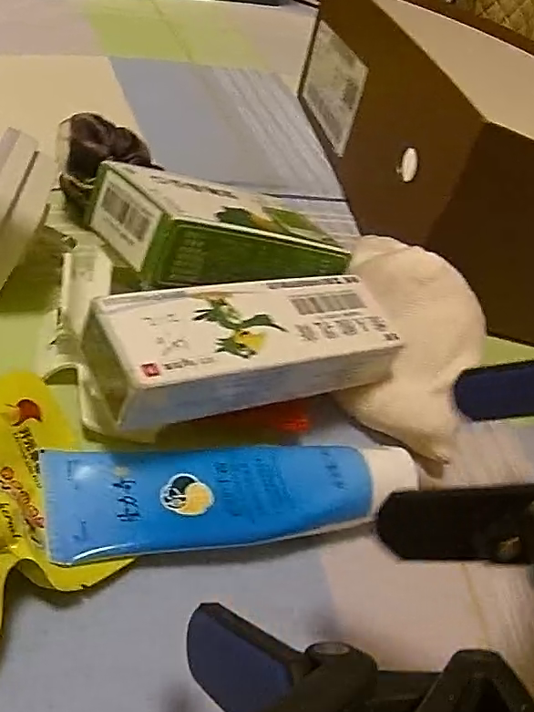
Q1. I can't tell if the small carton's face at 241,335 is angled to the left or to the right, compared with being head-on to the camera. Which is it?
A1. right

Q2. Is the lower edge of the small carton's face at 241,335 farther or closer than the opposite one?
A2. closer

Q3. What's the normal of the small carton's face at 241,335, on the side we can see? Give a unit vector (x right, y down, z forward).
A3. (0.41, -0.64, -0.65)

